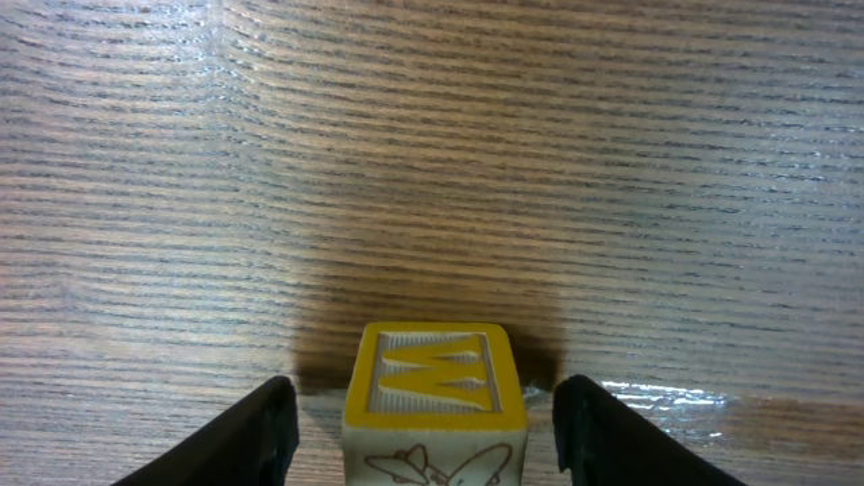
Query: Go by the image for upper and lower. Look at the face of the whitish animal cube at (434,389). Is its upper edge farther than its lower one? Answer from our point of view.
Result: Yes
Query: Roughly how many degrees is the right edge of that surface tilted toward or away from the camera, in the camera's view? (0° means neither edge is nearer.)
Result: Away by 2 degrees
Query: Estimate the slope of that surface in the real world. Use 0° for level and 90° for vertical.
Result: 89 degrees
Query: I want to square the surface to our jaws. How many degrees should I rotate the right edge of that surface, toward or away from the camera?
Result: Turn it toward the camera by 1 degree
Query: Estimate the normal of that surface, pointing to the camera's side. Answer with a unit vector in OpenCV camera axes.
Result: [0.02, -0.91, -0.41]
